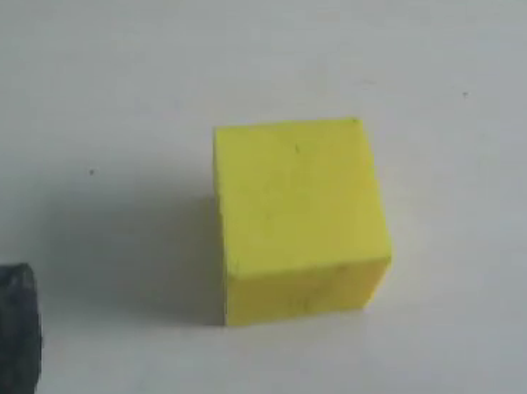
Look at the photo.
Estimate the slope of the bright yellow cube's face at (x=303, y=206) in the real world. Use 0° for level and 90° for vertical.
1 deg
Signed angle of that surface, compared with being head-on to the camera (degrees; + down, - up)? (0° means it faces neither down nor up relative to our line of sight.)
-25
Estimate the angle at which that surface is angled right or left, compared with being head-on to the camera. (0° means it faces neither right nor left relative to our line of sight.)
right by 7 deg
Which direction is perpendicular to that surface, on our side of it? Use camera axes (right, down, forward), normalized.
[0.06, -0.43, -0.90]
